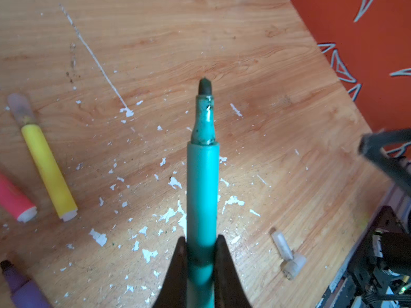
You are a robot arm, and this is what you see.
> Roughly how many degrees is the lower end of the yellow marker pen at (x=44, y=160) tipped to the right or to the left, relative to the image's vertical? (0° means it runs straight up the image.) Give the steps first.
Ends: lower (x=71, y=219); upper (x=14, y=93)
Result: to the right by 24 degrees
